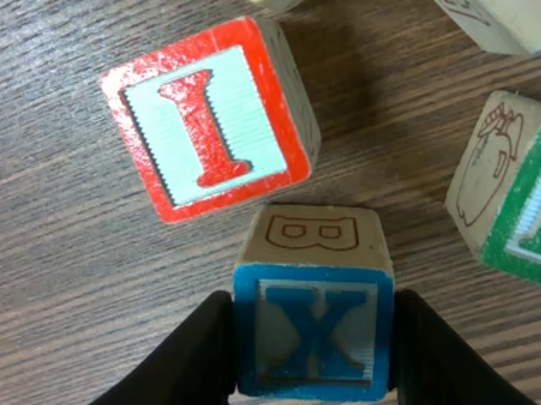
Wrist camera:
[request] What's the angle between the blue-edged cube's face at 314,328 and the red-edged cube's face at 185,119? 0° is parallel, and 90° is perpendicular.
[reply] 7 deg
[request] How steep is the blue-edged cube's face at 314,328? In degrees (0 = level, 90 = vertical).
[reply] 5 deg
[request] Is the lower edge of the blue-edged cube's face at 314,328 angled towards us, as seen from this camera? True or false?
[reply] false
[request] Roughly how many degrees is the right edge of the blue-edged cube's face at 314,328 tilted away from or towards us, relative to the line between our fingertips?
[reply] towards us by 2 deg
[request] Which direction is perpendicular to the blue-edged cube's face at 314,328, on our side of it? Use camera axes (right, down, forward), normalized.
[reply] [-0.13, 0.27, -0.96]
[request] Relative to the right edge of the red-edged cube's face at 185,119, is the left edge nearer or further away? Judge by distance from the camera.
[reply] further away
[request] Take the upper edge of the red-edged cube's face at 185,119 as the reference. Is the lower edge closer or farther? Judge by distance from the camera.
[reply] farther
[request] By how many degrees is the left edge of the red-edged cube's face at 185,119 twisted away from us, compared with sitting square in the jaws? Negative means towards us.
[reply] 4
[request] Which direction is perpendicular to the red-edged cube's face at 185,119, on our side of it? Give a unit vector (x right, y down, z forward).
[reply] [-0.16, 0.38, -0.91]
